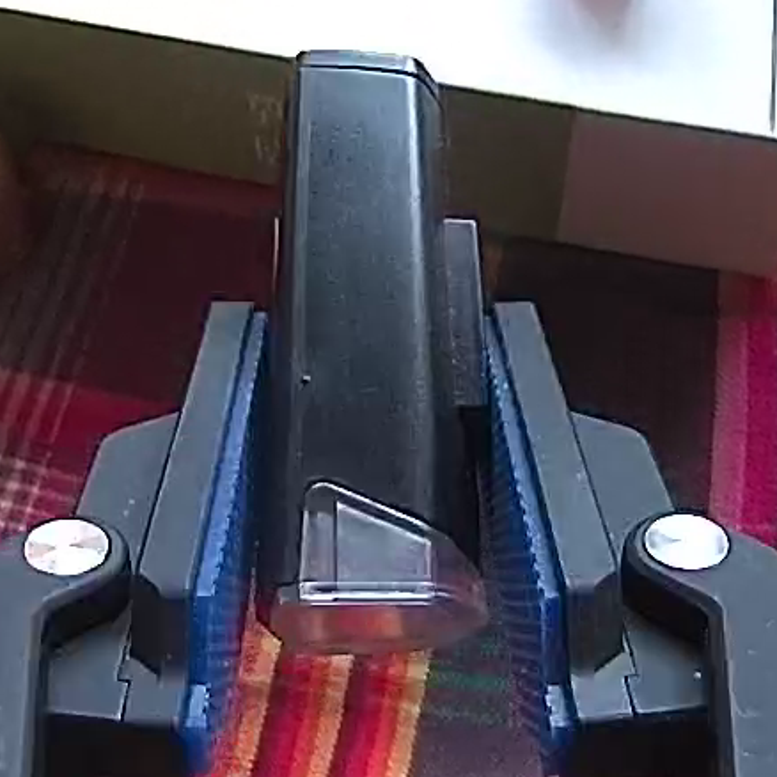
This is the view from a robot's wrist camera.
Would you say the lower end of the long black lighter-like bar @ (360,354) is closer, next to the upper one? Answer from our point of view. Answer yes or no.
Yes
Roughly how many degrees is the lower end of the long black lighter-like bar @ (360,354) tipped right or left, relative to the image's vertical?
1° left
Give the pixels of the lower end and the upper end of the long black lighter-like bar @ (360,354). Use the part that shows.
(355,653) and (364,52)
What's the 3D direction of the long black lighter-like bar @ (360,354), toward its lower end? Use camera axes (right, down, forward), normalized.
[0.00, 0.90, -0.44]
